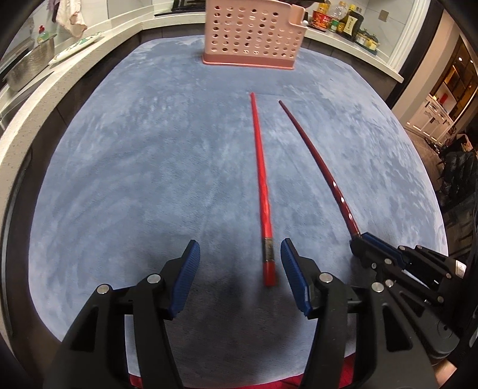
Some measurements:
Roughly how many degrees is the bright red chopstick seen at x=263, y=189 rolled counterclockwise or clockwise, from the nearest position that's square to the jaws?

Counterclockwise by 2 degrees

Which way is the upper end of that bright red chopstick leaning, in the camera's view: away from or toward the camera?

Away from the camera

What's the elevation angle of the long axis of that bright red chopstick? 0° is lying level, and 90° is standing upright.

0 degrees

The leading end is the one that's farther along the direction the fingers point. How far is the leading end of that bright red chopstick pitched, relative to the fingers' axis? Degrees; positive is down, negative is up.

-49

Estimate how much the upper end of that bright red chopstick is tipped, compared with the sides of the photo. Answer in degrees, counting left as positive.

5

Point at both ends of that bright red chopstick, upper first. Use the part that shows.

x=252, y=92 and x=269, y=286

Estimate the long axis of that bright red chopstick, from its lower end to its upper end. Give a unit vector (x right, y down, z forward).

[-0.02, -0.90, 0.44]

